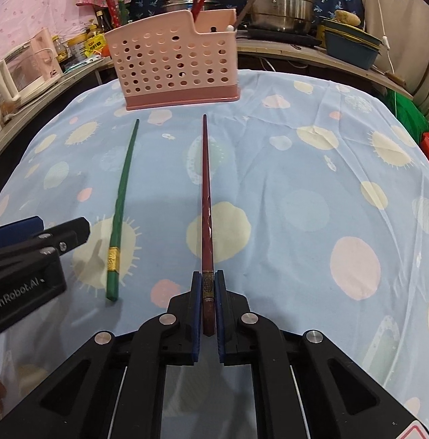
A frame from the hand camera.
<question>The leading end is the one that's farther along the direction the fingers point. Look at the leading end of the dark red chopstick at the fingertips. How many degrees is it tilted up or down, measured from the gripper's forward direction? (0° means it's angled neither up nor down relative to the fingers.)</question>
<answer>up by 41 degrees</answer>
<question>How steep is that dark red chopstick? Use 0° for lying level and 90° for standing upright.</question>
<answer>3 degrees</answer>
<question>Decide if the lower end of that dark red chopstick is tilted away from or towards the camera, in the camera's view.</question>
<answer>towards</answer>
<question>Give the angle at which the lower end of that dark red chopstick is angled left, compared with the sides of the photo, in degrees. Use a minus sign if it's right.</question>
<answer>-1</answer>
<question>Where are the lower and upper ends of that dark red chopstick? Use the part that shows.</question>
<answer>(209, 336) and (204, 114)</answer>
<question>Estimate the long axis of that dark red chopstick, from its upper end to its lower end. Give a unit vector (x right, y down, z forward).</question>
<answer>(0.04, 0.80, -0.59)</answer>
